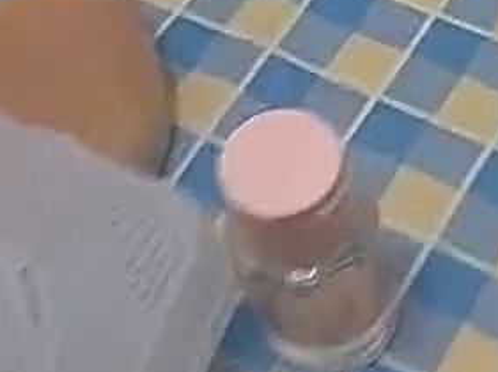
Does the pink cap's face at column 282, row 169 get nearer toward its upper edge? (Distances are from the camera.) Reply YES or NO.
NO

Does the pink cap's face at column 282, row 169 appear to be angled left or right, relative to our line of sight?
left

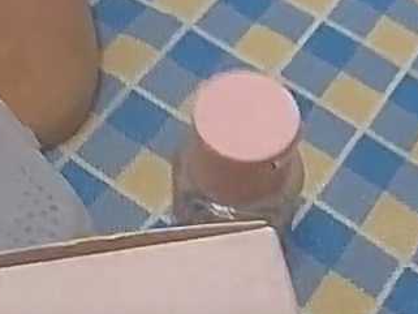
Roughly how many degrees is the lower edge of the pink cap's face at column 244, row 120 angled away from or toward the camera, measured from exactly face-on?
29° toward the camera

